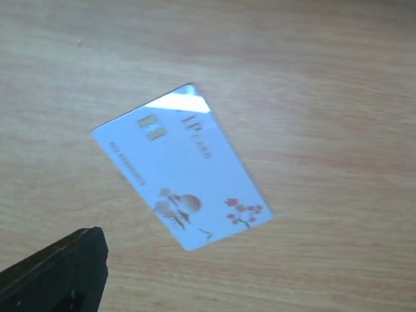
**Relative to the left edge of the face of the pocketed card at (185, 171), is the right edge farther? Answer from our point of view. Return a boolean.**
False

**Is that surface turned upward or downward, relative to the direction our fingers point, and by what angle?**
2° downward.

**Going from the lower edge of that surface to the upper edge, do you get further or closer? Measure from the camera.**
Closer.

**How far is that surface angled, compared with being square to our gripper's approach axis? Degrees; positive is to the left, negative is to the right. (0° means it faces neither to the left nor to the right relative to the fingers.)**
-4

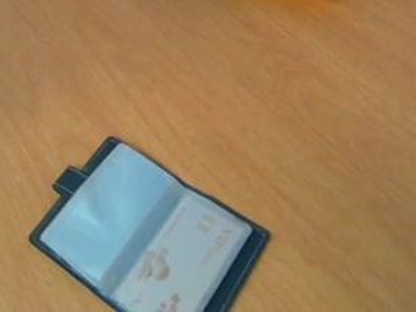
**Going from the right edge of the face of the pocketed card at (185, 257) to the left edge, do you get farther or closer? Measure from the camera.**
Farther.

